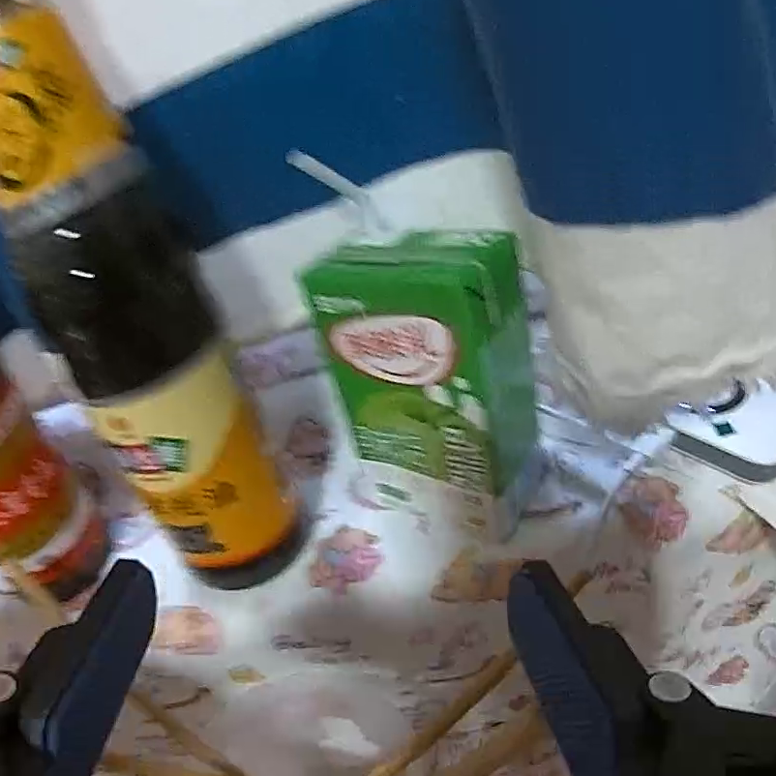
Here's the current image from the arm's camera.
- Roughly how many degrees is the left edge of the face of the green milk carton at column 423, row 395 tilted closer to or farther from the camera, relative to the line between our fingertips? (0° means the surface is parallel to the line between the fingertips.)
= Farther from the camera by 37°.
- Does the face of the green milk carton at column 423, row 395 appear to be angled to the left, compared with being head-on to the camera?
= Yes.
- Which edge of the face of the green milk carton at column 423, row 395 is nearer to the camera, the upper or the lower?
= The upper edge.
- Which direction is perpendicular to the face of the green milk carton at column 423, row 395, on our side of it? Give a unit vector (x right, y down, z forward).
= (-0.55, 0.54, -0.64)
